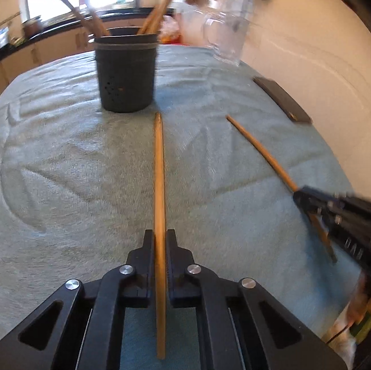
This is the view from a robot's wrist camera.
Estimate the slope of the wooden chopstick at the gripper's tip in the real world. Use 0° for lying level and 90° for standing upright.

2°

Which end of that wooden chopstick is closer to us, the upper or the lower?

the lower end

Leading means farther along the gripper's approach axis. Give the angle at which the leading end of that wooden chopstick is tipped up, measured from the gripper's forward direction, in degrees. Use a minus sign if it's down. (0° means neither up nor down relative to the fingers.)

44

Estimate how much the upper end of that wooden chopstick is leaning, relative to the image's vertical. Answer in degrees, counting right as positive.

-1

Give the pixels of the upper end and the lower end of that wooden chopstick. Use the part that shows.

[158, 112] and [161, 359]

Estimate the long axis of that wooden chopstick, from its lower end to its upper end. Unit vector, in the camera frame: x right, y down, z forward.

(-0.09, -0.84, 0.53)

